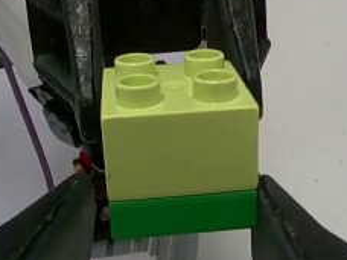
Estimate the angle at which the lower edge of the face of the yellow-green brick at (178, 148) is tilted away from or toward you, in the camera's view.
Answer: away from me by 26°
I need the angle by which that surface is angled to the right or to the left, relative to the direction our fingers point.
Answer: to the right by 7°
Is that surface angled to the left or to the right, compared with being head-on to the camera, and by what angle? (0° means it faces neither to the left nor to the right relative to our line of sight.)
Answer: to the right by 5°
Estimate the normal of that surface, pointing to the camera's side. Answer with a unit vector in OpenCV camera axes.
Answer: [0.07, 0.41, -0.91]
